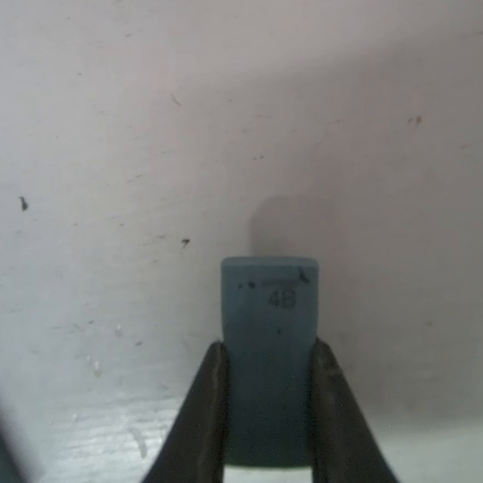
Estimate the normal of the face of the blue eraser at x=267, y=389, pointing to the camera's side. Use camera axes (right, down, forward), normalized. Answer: x=-0.11, y=0.05, z=-0.99
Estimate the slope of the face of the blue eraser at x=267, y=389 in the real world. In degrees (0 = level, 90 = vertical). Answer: 8 deg
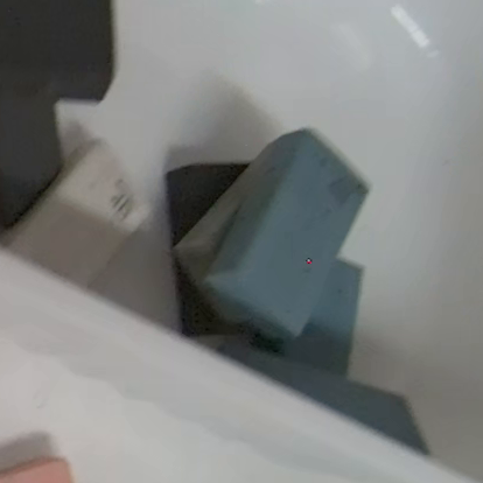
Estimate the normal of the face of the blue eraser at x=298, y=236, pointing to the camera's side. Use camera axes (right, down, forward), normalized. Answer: x=0.73, y=-0.14, z=-0.67
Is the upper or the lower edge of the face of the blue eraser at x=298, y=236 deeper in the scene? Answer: upper
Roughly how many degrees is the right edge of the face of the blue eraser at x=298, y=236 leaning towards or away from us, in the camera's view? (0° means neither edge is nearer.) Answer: 50 deg away
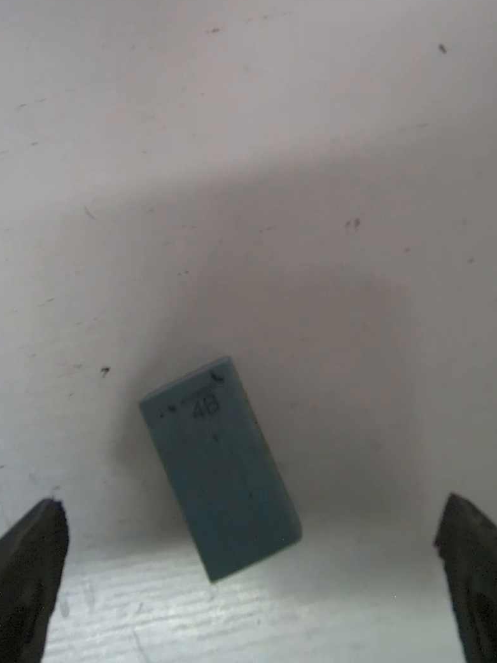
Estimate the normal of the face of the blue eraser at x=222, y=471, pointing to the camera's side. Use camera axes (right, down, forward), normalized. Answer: x=-0.05, y=0.08, z=-1.00
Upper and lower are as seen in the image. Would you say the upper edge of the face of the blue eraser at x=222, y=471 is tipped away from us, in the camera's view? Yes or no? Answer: no
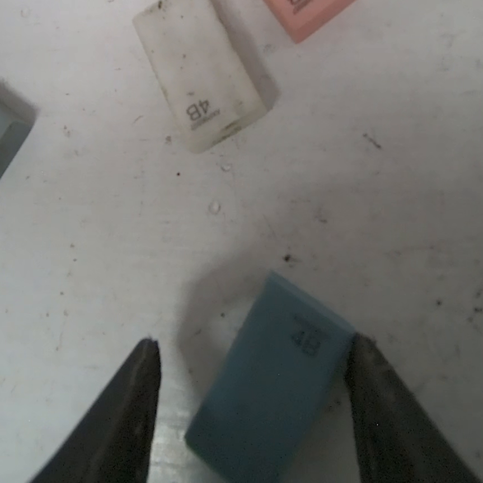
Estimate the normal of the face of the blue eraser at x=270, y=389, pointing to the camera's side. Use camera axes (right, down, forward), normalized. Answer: x=-0.22, y=0.06, z=-0.97
